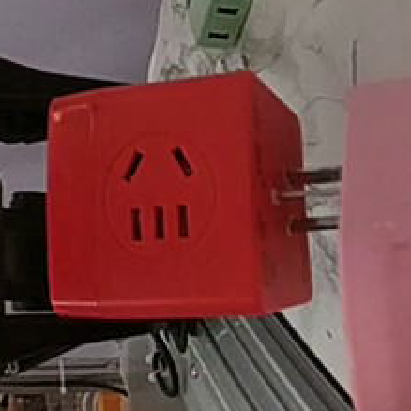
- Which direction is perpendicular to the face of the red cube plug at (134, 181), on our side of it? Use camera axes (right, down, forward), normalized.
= [-0.36, -0.08, -0.93]
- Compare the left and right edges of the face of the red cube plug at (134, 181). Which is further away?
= the left edge
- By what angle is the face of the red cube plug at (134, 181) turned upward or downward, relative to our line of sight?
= 8 degrees upward
